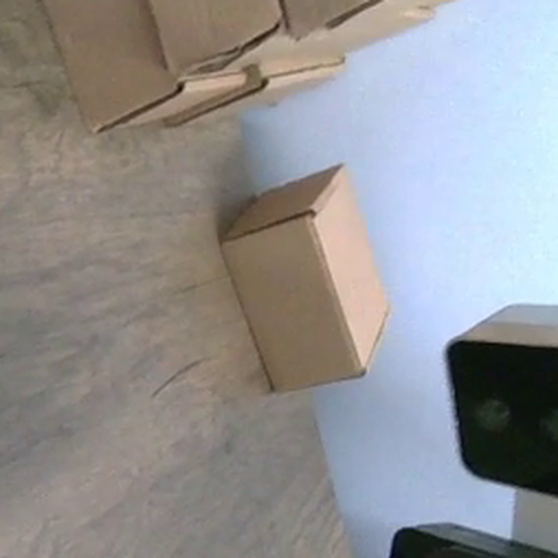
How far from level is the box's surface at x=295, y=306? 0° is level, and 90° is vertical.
88°
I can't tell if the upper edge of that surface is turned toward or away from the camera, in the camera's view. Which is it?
toward the camera
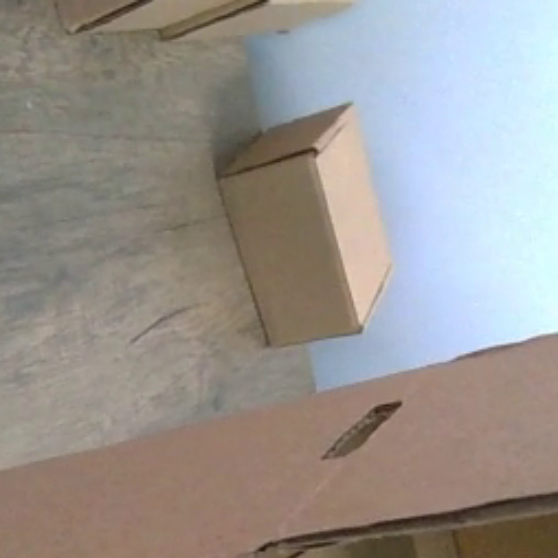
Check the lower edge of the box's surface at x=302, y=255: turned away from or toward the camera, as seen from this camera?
away from the camera
